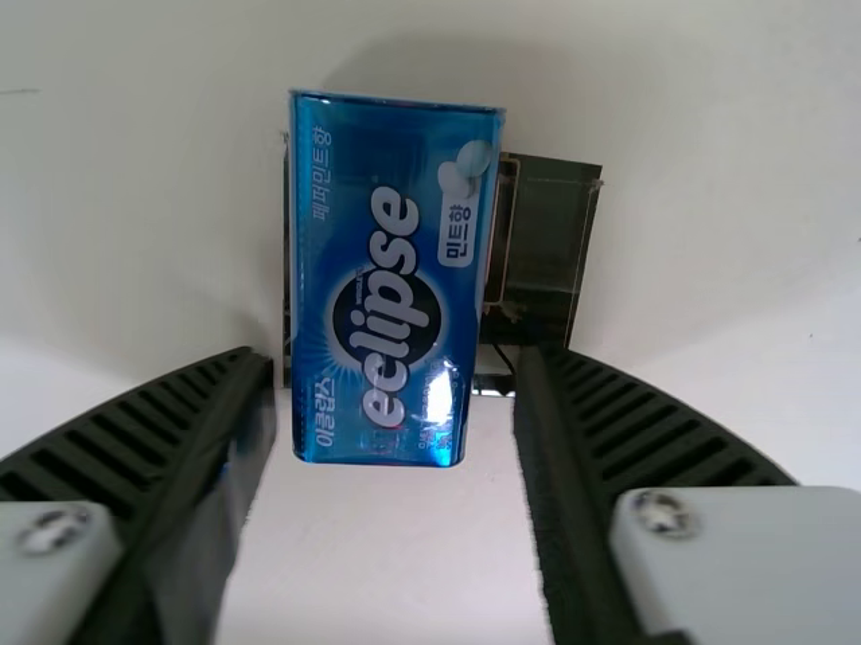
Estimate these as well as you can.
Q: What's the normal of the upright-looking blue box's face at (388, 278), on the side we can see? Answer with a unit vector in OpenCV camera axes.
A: [0.04, 0.35, -0.93]
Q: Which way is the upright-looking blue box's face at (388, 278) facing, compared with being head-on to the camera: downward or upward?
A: Downward
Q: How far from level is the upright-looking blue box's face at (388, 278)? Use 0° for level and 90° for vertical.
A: 2 deg
